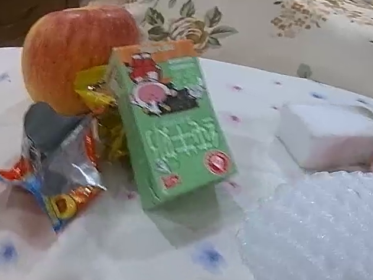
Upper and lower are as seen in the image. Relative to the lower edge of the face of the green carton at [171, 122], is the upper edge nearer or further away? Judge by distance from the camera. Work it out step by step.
Normal (right, down, forward): (0.41, -0.33, -0.85)
Result: Further away.
